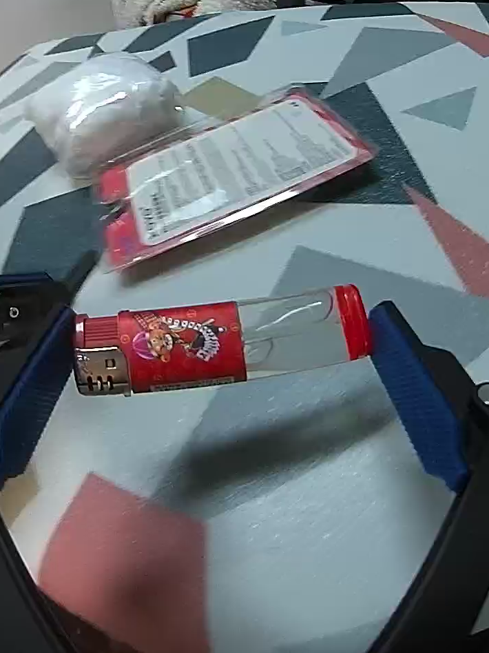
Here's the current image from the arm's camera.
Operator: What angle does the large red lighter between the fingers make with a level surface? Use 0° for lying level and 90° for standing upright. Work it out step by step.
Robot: Ends: left <74, 359>; right <367, 318>
Axis, right to left (right, down, forward): [-0.99, 0.15, -0.06]
Up: [-0.22, -0.51, -0.83]
Result: 11°
